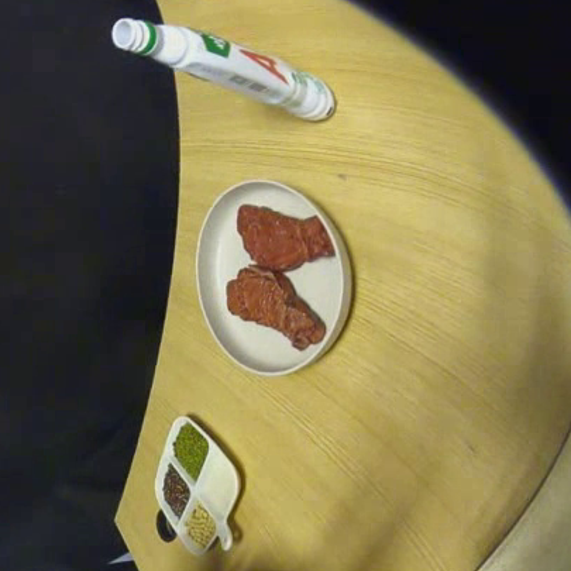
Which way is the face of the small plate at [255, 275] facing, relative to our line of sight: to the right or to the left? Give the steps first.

Normal (right, down, forward): [-0.70, -0.02, -0.71]
Result: to the left

